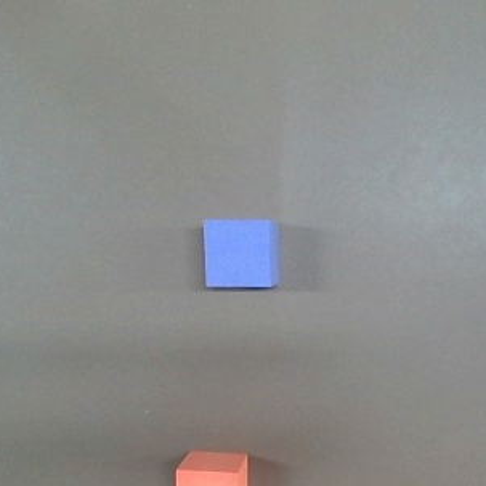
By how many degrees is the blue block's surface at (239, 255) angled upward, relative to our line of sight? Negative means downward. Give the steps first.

Normal (right, down, forward): [-0.19, 0.01, -0.98]
Result: -2

